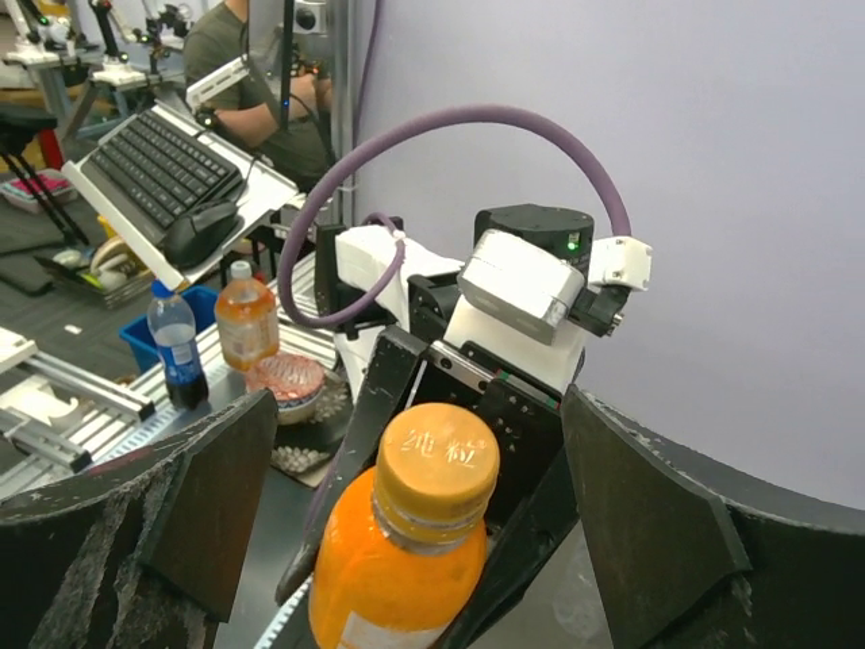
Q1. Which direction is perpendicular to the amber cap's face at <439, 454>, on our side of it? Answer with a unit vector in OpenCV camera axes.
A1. [0.14, -0.77, -0.62]

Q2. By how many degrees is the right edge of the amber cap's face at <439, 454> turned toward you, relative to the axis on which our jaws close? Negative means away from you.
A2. -7

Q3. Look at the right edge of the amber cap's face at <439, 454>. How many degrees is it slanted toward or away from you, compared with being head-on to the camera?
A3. Away by 10 deg

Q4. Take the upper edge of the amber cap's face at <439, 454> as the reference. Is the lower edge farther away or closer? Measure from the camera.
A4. Closer

